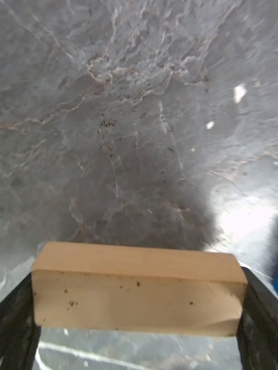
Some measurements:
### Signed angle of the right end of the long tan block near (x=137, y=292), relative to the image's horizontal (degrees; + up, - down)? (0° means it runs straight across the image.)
-6

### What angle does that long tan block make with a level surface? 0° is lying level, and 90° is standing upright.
2°

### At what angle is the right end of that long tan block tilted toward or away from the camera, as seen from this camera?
3° away

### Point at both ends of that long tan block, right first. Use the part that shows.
(x=249, y=303) and (x=29, y=281)

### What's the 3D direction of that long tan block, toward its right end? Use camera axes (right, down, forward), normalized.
[1.00, 0.10, 0.02]

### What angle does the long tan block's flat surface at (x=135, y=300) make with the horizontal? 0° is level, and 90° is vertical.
1°

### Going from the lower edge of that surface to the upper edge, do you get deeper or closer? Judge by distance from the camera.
closer

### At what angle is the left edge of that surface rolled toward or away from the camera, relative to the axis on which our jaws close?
1° away

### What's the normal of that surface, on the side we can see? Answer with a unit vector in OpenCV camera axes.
[0.00, 0.36, -0.93]

